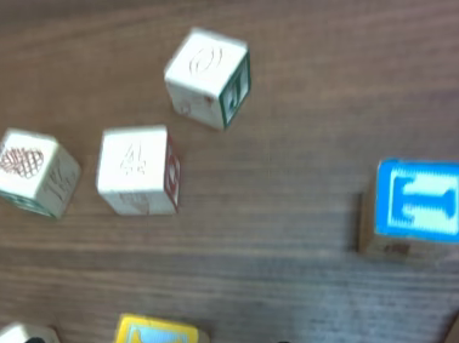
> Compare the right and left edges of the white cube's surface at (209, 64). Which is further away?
left
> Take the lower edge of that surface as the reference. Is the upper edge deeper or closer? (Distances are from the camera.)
deeper
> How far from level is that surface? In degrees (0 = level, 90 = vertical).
1 deg
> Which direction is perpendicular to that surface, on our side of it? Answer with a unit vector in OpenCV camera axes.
[-0.08, -0.47, -0.88]
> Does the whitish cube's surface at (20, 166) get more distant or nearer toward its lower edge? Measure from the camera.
nearer
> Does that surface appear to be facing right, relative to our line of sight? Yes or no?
no
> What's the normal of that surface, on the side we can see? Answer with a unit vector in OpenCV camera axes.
[-0.09, -0.46, -0.88]
